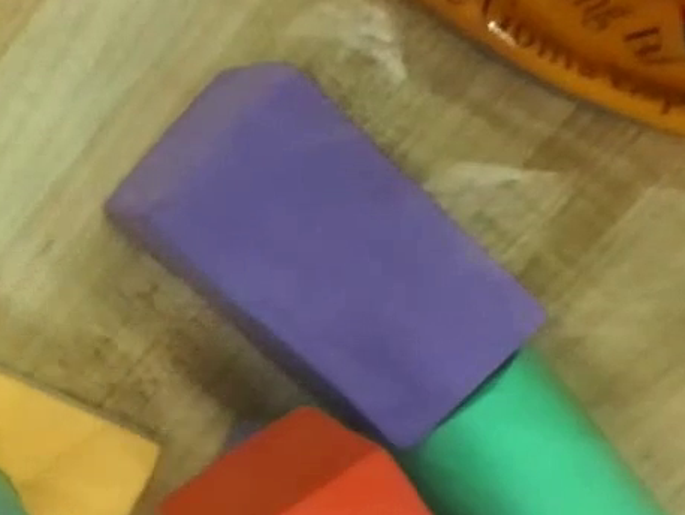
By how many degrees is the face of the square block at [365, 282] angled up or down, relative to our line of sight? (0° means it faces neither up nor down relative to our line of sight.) 9° down
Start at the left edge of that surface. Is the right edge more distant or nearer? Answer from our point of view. More distant
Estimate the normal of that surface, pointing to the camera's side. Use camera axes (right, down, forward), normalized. x=0.37, y=0.12, z=-0.92
